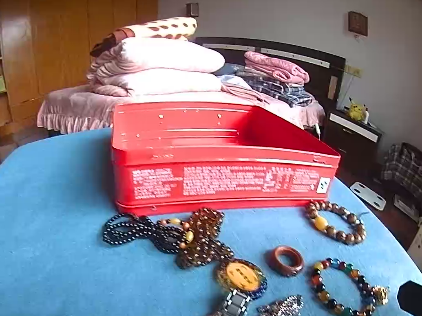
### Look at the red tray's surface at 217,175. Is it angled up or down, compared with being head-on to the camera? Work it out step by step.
Normal (right, down, forward): [0.30, 0.38, -0.88]
Result: down

